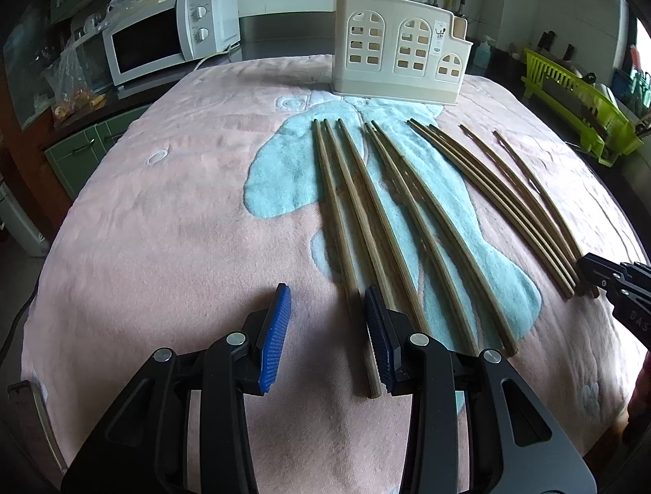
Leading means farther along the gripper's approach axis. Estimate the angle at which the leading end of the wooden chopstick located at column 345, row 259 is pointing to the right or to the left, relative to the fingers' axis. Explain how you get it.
Ends: upper column 313, row 119; lower column 375, row 398
Axis, lower to upper (right, down, forward): [-0.14, -0.83, 0.54]
Fingers: [0.00, -0.34, 0.94]
Result: 11° left
